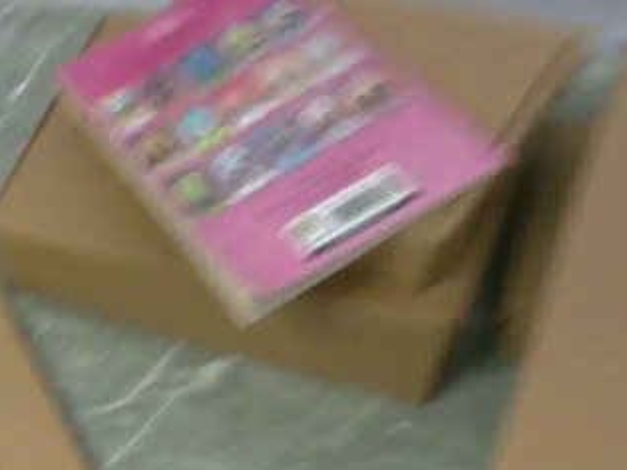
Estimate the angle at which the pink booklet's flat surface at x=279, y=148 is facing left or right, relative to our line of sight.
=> Left by 3 degrees
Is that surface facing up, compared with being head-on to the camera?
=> Yes
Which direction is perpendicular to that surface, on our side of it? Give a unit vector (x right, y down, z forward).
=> [0.01, -0.64, -0.77]
